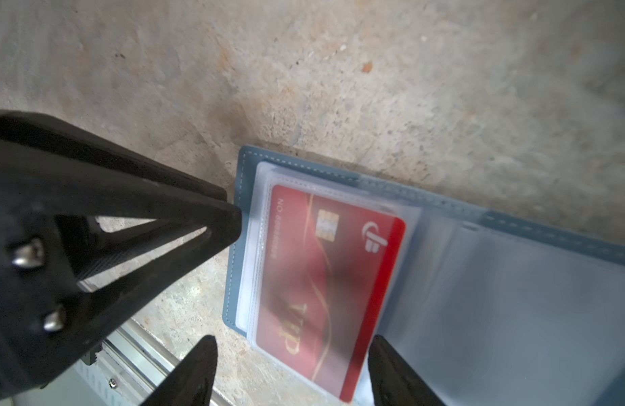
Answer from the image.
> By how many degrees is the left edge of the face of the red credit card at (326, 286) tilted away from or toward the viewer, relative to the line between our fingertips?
away from the viewer by 27°
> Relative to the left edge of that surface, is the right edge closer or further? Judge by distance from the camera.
closer
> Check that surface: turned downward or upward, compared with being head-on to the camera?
downward
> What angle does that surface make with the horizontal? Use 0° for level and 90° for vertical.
3°
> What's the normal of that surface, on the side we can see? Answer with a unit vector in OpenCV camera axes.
x=-0.36, y=0.14, z=-0.92
